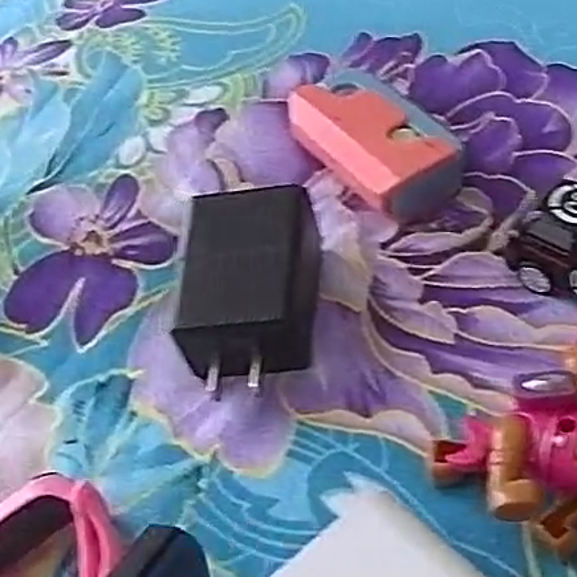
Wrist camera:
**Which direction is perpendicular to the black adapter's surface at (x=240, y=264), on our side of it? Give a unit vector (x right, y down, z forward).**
(-0.24, -0.58, -0.78)

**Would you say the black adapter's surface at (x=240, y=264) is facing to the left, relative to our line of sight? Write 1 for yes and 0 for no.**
1

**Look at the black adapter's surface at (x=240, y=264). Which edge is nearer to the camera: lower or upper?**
lower

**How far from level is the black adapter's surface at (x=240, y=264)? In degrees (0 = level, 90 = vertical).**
5°

